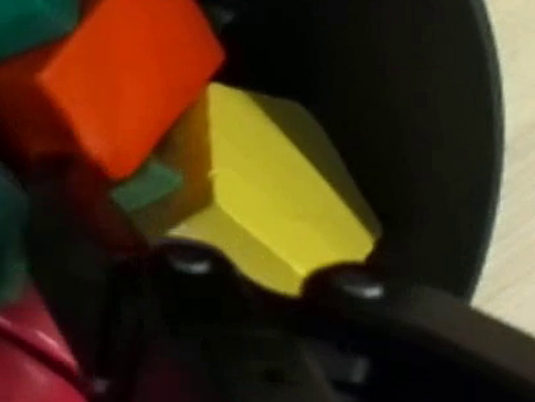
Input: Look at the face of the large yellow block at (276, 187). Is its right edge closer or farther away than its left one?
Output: farther away
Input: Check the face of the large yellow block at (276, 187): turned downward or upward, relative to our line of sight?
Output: up
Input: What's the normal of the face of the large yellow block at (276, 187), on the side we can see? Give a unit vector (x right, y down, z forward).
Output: (0.78, -0.43, -0.45)
